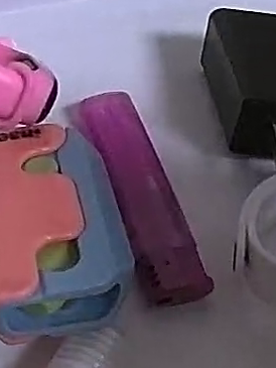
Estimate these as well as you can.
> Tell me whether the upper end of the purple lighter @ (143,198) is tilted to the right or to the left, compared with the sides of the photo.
To the left
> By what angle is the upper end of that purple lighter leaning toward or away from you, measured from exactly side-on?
Away from me by 31 deg
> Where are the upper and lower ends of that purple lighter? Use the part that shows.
(100,92) and (182,307)
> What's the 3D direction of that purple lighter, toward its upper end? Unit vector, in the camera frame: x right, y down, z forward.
(-0.30, -0.80, 0.52)
